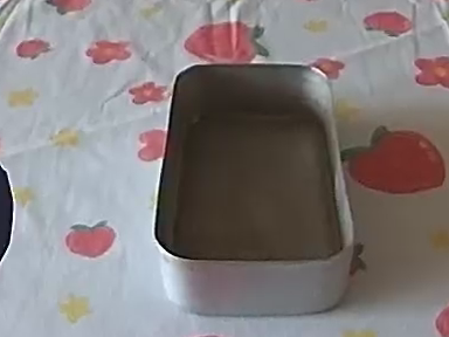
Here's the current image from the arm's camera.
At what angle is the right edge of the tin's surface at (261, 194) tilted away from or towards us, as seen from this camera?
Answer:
0 deg
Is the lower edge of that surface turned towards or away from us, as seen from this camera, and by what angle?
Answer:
45 deg towards
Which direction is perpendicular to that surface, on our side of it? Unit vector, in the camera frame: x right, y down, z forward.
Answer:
[-0.03, -0.73, -0.68]
